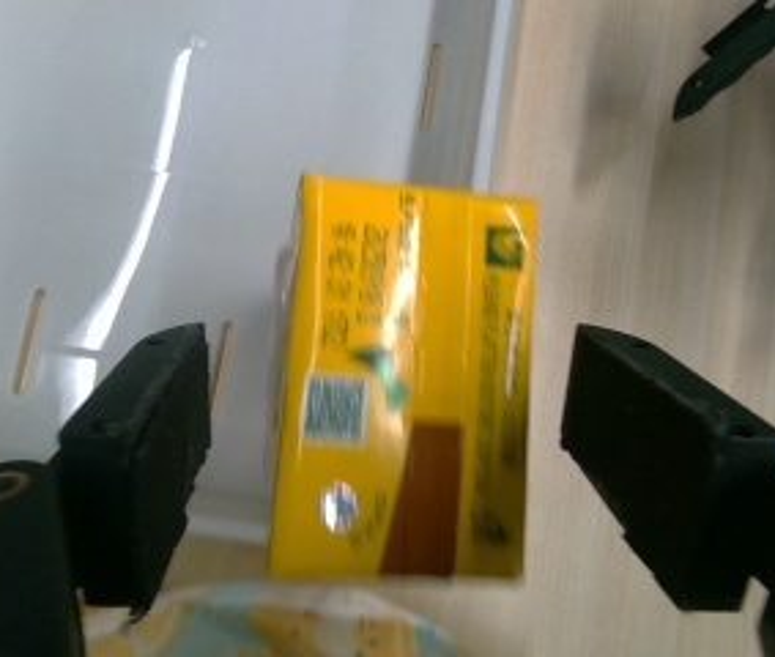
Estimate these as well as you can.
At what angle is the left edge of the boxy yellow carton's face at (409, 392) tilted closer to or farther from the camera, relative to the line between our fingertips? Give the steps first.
Normal (right, down, forward): [0.16, -0.13, -0.98]
Line between the fingertips: [1.00, 0.00, 0.08]
Result: 4 degrees closer to the camera.
